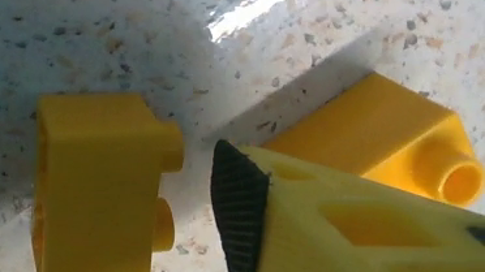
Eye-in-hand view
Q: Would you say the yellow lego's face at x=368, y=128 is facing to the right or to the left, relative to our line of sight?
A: Left
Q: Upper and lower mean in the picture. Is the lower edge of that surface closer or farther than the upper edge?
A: Closer
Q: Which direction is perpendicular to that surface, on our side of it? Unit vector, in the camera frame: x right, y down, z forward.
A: (-0.35, -0.66, -0.66)
